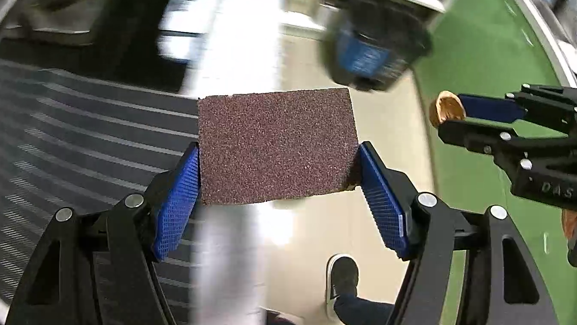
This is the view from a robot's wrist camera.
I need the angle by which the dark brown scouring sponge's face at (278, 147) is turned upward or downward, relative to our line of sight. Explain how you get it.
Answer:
Normal (right, down, forward): x=0.11, y=-0.08, z=-0.99
Result: Upward by 7 degrees.
